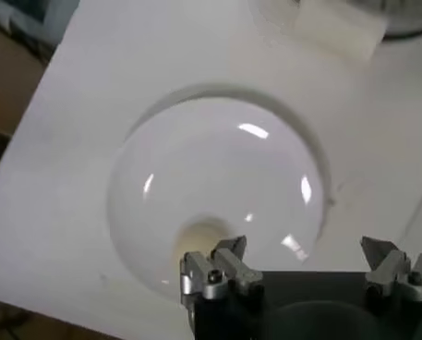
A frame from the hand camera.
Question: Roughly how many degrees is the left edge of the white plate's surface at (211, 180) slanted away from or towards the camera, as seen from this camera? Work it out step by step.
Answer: Normal (right, down, forward): x=-0.07, y=0.16, z=-0.98
Result: 4 deg away

